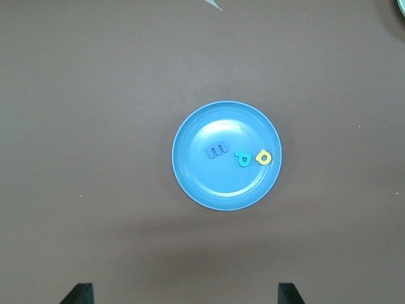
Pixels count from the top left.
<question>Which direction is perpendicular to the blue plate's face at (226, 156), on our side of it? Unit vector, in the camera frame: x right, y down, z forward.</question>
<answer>[0.01, 0.04, -1.00]</answer>
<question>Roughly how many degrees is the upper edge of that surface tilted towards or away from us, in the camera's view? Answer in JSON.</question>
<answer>{"direction": "towards", "degrees": 3}</answer>
